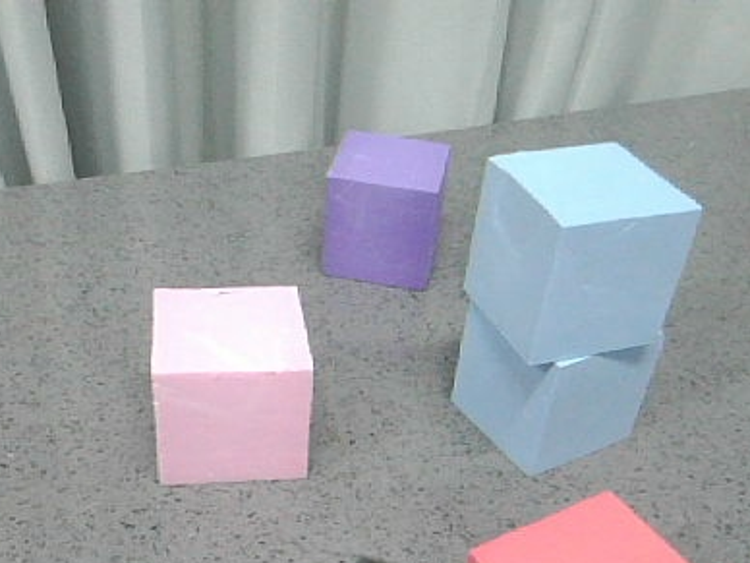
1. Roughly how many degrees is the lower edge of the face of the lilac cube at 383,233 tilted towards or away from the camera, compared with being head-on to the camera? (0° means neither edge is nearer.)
29 degrees away from the camera
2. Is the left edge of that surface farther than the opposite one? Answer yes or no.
yes
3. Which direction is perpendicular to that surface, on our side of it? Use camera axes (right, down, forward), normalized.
[-0.20, 0.51, -0.83]
